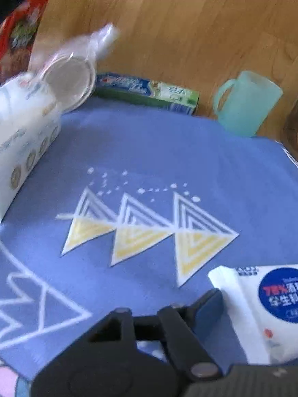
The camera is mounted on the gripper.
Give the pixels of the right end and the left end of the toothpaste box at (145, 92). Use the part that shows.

(197, 104) and (94, 82)

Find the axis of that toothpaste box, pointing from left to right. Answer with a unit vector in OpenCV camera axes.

x=0.98, y=0.18, z=0.02

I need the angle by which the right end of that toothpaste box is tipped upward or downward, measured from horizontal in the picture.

12° down.

